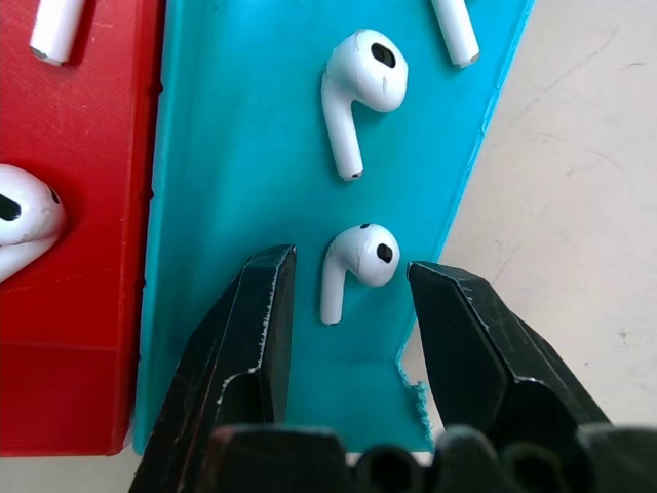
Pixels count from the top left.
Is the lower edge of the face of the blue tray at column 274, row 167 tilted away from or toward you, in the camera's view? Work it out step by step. Normal (right, down, forward): [0.24, 0.36, -0.90]
Result: away
